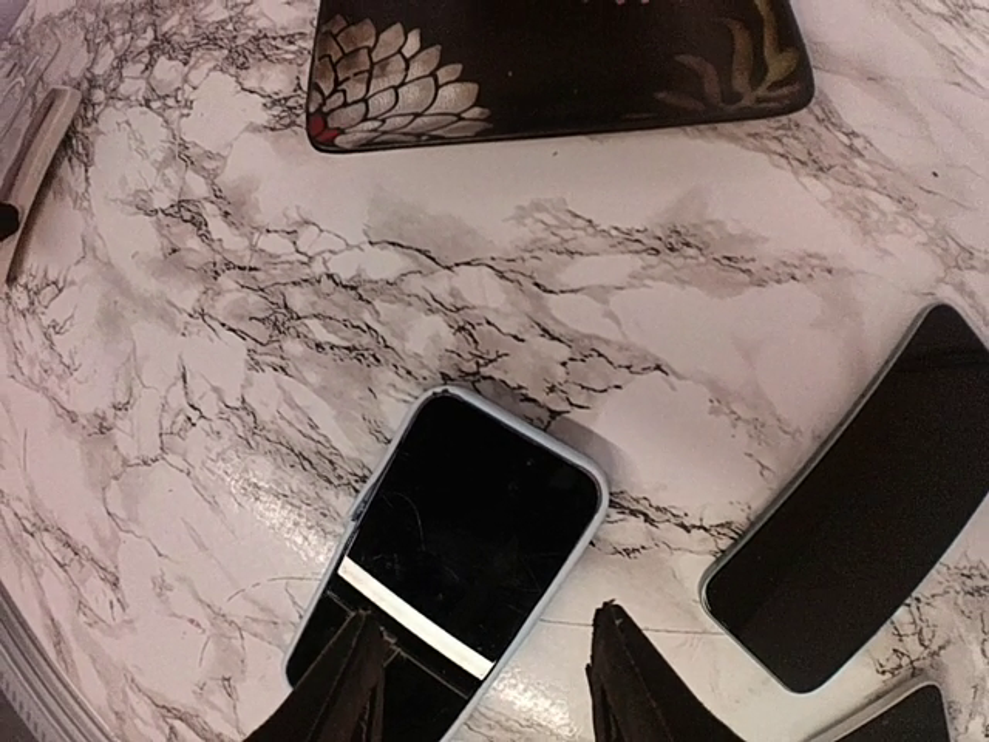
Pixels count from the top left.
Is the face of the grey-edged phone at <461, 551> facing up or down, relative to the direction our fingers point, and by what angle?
up by 31°
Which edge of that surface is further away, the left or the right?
left
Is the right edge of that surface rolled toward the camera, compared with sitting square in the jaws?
yes
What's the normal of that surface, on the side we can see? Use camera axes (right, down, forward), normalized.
[-0.20, -0.07, -0.98]
